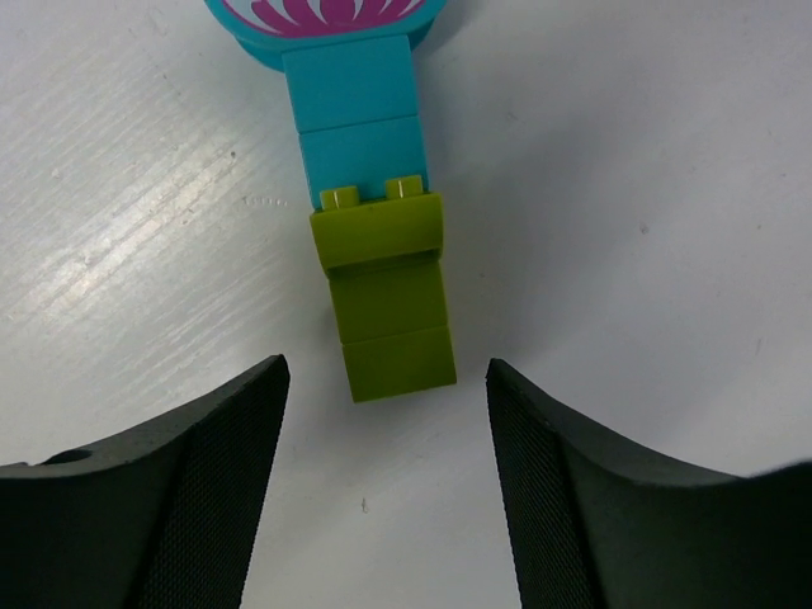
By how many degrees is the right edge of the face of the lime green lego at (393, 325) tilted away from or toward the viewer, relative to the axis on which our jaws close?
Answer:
7 deg away
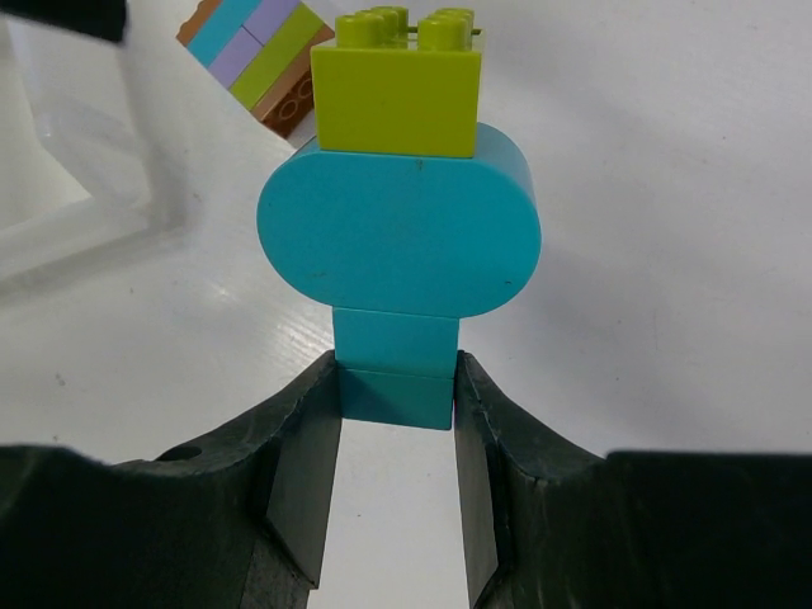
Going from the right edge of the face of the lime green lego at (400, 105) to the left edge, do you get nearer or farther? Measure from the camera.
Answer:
farther
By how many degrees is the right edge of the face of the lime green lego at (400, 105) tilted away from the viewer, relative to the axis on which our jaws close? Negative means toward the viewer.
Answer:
-9
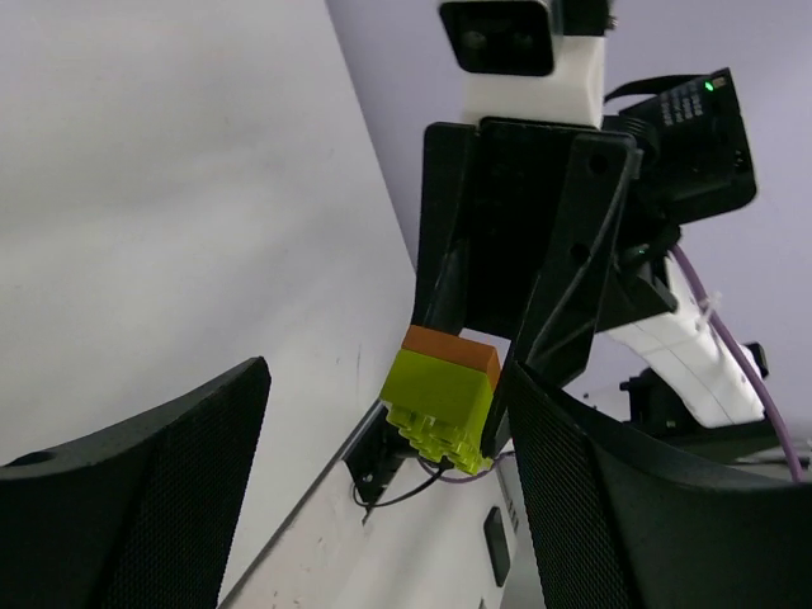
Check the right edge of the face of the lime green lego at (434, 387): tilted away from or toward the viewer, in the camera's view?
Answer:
toward
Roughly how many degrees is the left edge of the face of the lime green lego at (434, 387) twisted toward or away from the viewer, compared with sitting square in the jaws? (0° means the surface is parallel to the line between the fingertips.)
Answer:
12 deg away
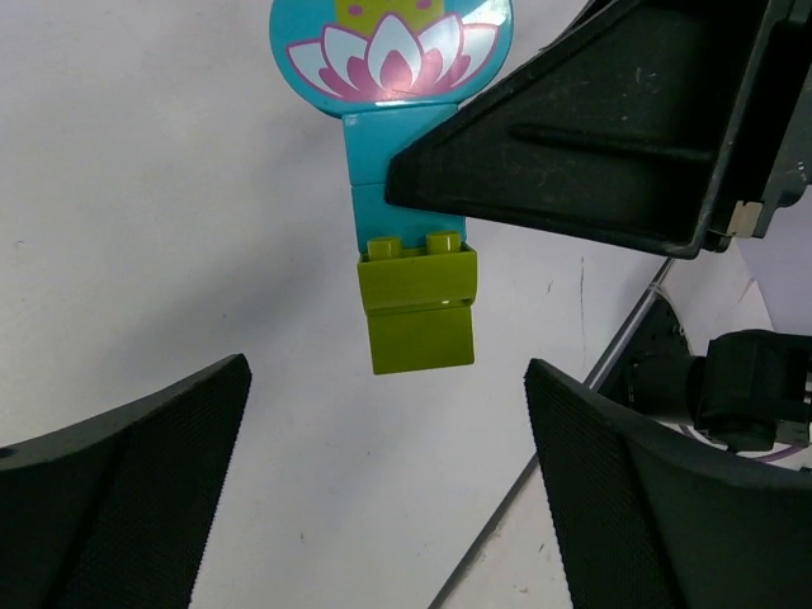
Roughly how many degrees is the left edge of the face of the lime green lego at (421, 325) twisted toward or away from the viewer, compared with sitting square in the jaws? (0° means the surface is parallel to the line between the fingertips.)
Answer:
1 deg toward
